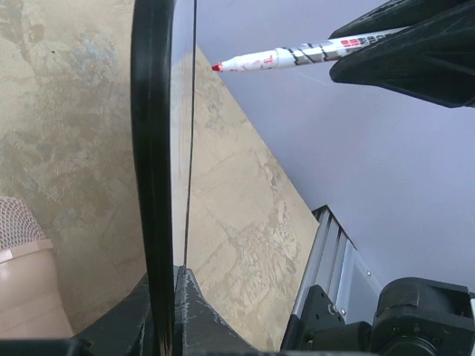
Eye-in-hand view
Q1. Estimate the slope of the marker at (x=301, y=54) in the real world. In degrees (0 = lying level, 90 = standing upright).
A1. 49°

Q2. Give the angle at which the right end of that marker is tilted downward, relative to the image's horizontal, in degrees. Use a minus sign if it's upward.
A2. -11

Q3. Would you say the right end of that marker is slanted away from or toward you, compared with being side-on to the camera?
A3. away

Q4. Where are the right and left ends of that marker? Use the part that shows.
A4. (x=405, y=34) and (x=212, y=71)

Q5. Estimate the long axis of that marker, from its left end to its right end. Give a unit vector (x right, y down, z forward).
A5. [0.97, -0.18, 0.14]

